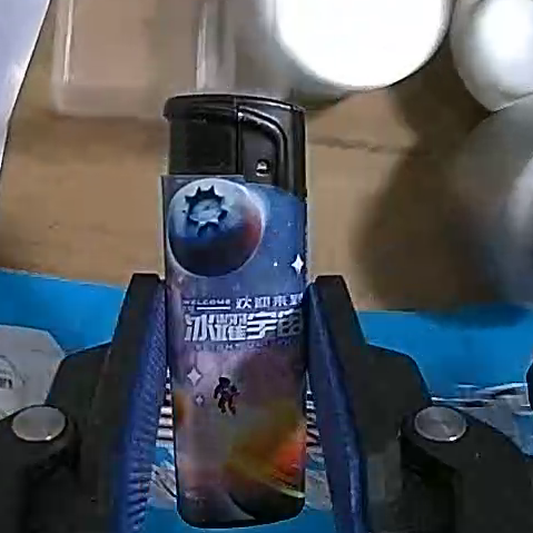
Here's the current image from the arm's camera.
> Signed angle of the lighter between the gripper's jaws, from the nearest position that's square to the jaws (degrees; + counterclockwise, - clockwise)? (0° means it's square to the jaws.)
-1
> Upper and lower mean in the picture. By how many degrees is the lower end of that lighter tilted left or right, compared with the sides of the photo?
1° left
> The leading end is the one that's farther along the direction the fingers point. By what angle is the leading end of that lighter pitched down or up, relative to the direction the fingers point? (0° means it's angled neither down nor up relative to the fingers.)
62° up
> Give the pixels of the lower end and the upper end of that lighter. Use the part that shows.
(232, 528) and (241, 93)
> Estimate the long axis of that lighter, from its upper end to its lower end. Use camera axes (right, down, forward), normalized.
(-0.01, 1.00, 0.00)
